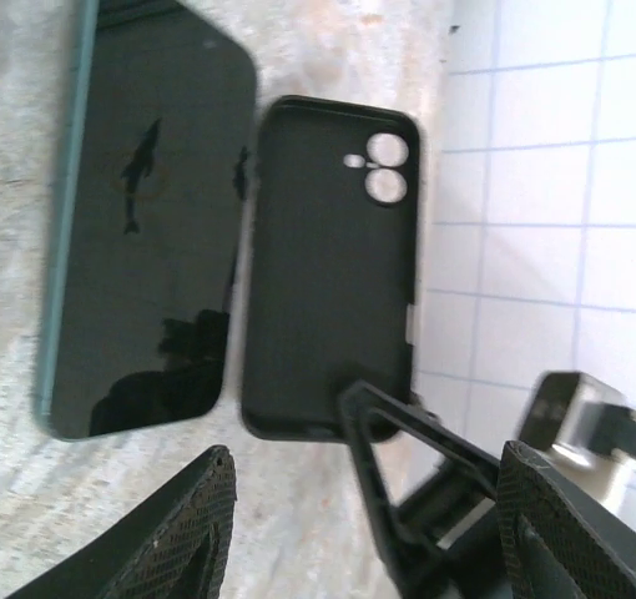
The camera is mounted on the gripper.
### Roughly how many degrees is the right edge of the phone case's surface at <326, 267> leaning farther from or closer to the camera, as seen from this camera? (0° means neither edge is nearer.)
Farther from the camera by 9°.

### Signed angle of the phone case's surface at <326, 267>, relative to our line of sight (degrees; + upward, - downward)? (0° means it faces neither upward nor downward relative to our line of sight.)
10

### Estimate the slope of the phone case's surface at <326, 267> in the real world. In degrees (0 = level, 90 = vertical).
49°.

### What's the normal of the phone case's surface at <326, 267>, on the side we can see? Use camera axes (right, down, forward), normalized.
[0.13, -0.11, -0.98]

